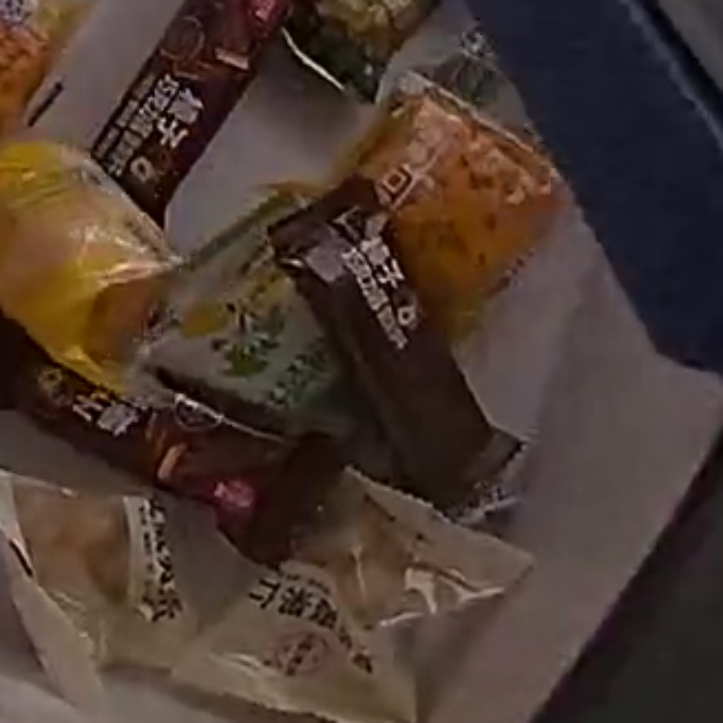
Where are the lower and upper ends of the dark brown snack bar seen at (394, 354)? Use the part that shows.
(477, 505) and (311, 201)
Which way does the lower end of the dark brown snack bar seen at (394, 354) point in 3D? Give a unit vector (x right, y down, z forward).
x=0.44, y=0.81, z=0.39
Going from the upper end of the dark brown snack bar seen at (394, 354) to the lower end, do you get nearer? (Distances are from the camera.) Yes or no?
No
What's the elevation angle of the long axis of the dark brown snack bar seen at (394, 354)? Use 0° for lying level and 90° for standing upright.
21°
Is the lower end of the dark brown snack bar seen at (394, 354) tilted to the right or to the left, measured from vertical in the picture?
Right
